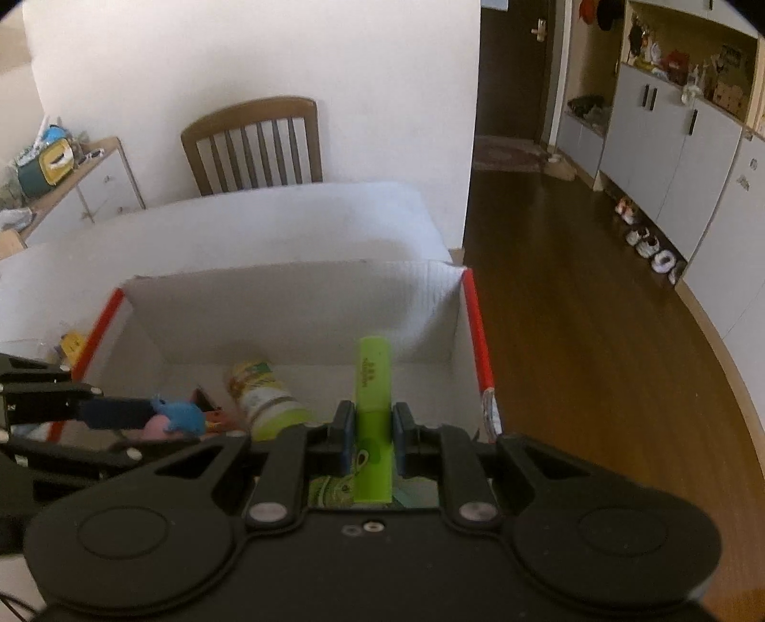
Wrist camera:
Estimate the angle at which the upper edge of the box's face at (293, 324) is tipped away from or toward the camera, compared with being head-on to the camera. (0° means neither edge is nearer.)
46 degrees toward the camera
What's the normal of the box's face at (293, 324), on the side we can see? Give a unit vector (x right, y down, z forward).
(0.01, 0.68, -0.73)
